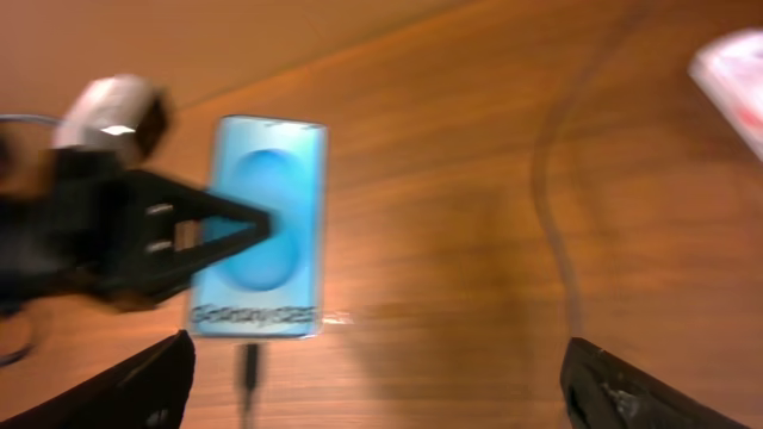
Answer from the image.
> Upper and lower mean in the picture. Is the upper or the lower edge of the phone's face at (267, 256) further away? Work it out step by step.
Normal (right, down, forward): x=0.21, y=-0.41, z=-0.89
Result: upper
